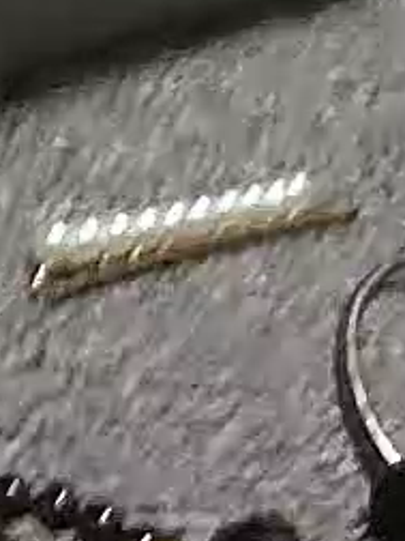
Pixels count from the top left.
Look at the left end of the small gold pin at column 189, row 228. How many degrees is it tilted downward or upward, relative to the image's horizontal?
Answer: 14 deg downward
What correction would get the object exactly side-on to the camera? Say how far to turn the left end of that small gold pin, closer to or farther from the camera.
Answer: turn it 43 deg farther from the camera
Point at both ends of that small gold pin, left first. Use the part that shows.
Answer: column 24, row 267 and column 352, row 188
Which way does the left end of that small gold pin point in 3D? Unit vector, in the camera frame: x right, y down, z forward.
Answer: [-0.72, 0.18, -0.67]
